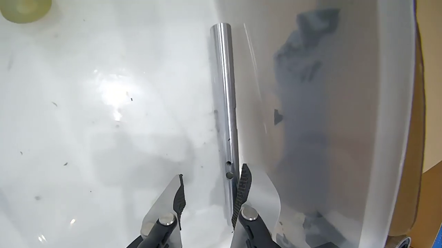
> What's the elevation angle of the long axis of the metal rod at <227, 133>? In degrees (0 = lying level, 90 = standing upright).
0 degrees
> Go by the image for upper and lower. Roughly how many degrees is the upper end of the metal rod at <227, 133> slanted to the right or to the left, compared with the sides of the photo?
4 degrees left
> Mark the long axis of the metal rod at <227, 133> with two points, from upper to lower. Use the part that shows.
<218, 23> and <232, 221>
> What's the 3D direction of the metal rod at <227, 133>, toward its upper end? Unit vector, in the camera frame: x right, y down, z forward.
[-0.08, -1.00, 0.00]
